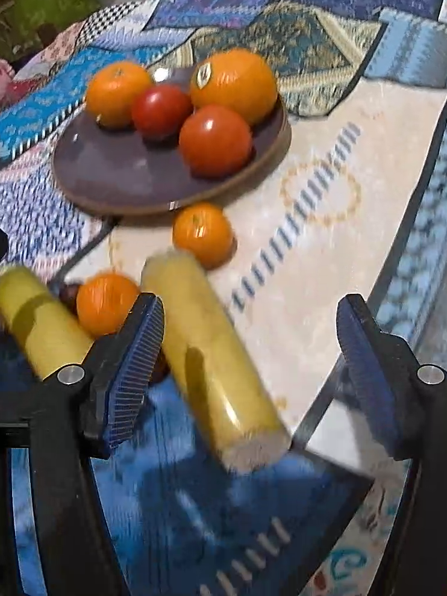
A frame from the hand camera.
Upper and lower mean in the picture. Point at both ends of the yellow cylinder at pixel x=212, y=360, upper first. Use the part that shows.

x=167, y=249 and x=261, y=467

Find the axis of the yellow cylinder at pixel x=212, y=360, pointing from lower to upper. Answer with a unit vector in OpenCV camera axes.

x=-0.37, y=-0.79, z=0.49

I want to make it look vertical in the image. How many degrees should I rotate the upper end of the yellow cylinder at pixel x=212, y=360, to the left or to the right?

turn it right by 23°

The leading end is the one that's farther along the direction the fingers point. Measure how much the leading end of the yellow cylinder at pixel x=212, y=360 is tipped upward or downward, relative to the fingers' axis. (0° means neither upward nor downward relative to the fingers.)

up by 32°

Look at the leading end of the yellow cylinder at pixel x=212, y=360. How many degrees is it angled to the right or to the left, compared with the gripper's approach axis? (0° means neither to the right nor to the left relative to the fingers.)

left by 27°

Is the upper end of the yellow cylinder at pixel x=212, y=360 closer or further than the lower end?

further

